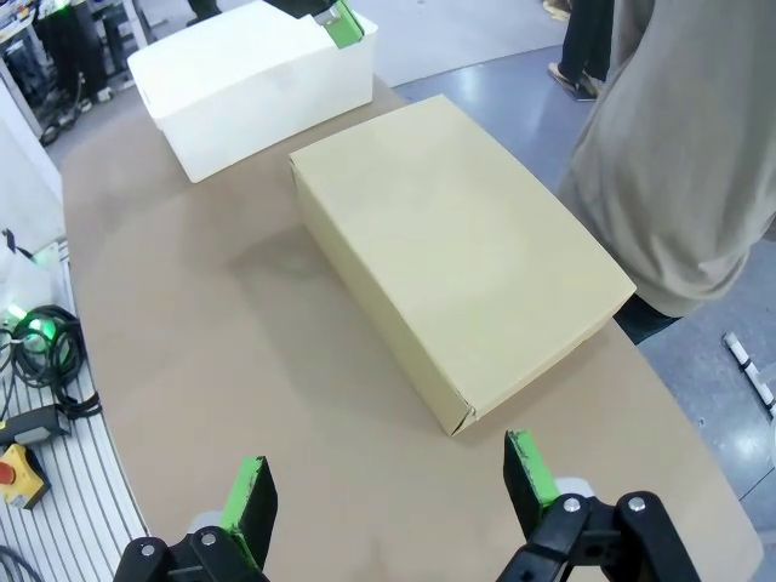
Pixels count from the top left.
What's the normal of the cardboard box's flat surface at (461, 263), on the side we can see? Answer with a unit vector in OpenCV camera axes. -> [0.01, -0.47, -0.88]
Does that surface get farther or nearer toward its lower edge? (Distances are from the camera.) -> Nearer
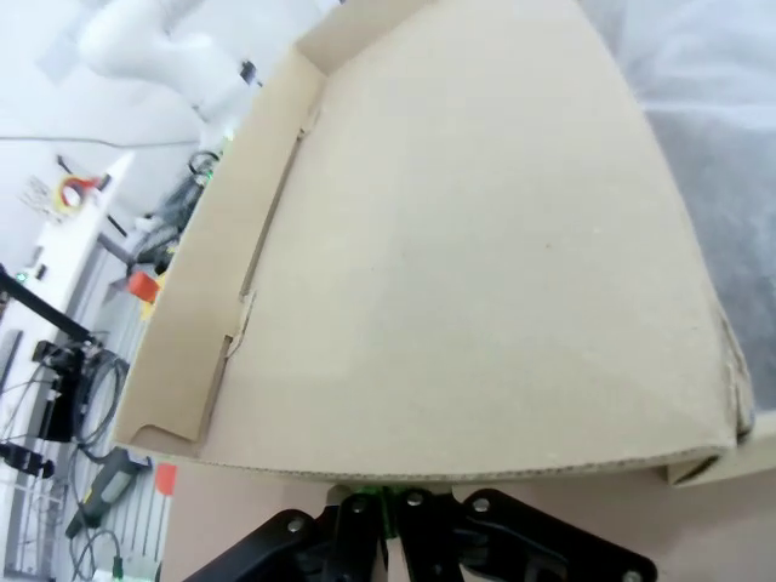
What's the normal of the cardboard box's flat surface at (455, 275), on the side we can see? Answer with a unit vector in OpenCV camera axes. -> [-0.61, -0.46, -0.65]
